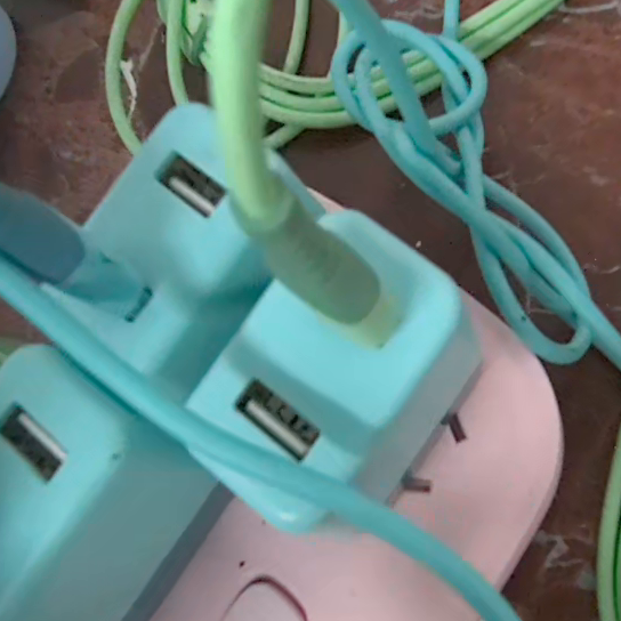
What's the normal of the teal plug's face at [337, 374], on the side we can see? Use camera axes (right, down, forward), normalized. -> [-0.29, -0.21, -0.93]
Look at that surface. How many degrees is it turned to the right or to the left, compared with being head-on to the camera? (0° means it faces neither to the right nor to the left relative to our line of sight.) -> 15° left
